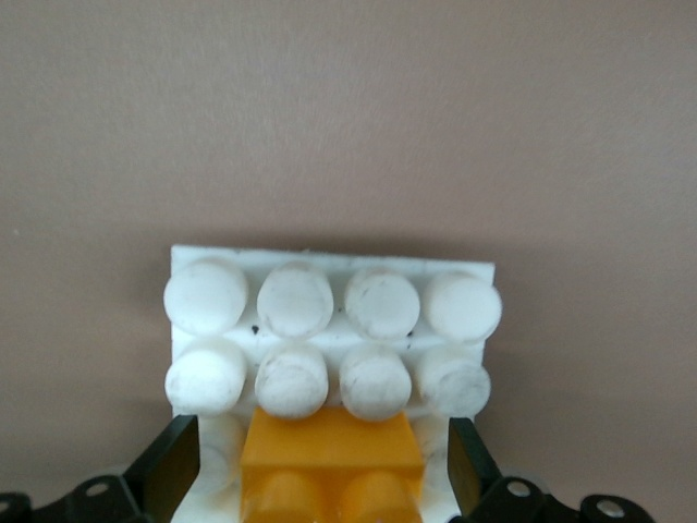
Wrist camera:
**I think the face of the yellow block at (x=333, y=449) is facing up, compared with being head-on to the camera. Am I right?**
Yes

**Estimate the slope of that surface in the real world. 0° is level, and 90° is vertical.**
85 deg

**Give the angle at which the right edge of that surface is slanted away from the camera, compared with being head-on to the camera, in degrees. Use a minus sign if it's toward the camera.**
6

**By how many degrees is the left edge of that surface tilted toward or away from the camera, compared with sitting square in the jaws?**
6 deg toward

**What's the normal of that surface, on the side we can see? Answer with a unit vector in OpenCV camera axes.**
x=0.08, y=-0.96, z=-0.26

